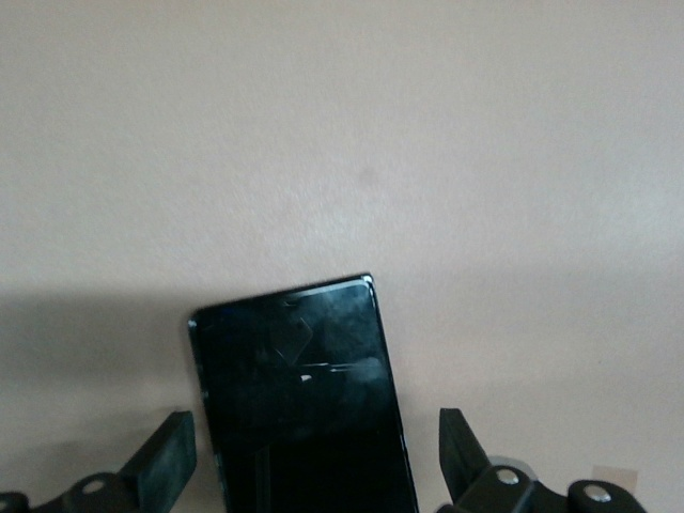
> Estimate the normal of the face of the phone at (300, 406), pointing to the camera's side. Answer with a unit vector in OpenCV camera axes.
x=0.24, y=-0.05, z=-0.97
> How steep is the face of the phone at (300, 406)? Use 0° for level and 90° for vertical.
2 degrees
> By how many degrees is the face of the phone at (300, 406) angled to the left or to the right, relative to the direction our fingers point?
15 degrees right
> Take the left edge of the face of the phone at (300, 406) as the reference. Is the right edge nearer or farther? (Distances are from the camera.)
farther
